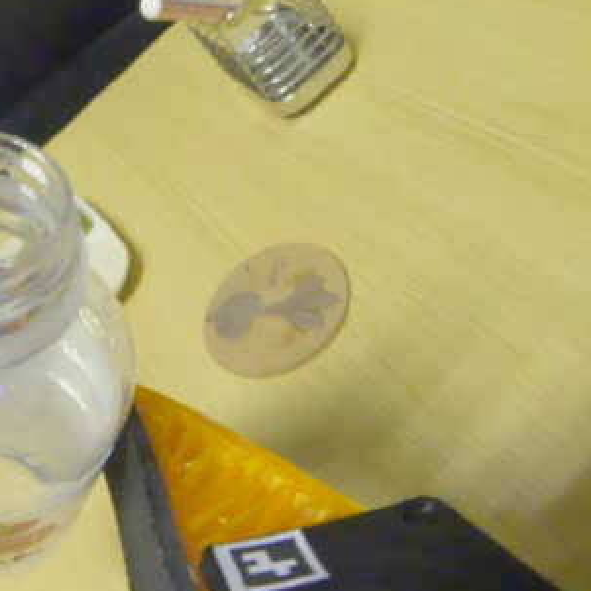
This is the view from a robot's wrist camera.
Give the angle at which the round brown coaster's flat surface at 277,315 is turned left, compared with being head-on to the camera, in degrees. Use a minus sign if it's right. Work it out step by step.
Normal (right, down, forward): (-0.35, -0.43, -0.83)
Result: 23
